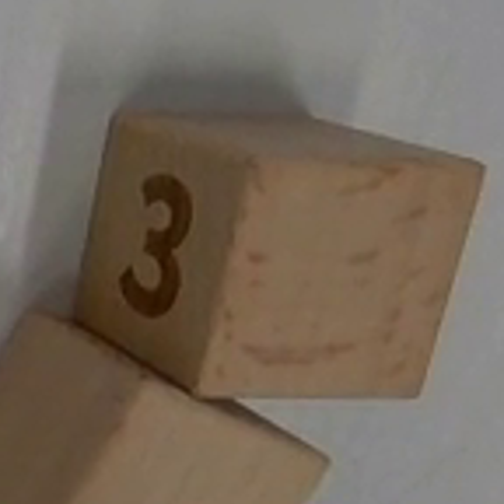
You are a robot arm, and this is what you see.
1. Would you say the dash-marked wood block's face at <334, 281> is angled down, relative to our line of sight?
Yes.
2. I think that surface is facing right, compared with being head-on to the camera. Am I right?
Yes.
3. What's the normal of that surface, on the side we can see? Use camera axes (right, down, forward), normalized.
x=0.54, y=0.28, z=-0.79
